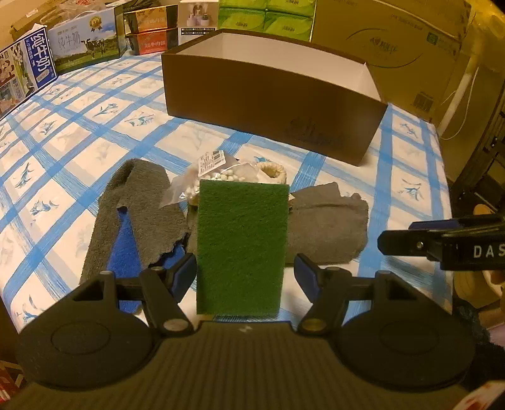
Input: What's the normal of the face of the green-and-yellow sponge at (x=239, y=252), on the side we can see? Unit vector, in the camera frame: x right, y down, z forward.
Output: (0.12, 0.09, -0.99)
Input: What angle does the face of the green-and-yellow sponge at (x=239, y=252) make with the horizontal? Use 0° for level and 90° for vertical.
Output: 41°
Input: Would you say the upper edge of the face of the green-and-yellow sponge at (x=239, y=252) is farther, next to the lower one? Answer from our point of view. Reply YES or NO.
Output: NO
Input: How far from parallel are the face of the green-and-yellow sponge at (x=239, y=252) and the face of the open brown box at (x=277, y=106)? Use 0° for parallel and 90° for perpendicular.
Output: 52°
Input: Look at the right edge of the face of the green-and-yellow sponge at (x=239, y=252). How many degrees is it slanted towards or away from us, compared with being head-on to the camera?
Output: Away from us by 4°
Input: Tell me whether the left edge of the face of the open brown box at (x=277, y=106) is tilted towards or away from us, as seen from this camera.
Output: Away from us
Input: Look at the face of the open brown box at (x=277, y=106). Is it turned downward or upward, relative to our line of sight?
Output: Downward
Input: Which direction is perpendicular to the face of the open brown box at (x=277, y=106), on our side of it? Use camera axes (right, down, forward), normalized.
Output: (-0.30, 0.74, -0.60)
